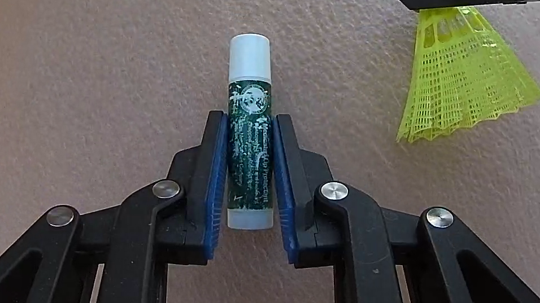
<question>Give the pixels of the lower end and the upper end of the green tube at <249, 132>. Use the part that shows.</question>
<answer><249, 229> and <250, 34></answer>
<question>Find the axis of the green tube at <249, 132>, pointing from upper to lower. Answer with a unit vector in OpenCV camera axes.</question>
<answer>(0.02, 0.99, -0.16)</answer>
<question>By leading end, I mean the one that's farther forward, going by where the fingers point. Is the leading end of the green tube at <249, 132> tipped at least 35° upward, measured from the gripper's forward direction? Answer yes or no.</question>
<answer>yes</answer>
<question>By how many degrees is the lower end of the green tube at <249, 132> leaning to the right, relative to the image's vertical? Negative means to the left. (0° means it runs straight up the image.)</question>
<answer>0</answer>
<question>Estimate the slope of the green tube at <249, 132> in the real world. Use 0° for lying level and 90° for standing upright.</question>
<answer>3°</answer>
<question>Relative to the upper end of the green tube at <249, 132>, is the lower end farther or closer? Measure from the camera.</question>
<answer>closer</answer>
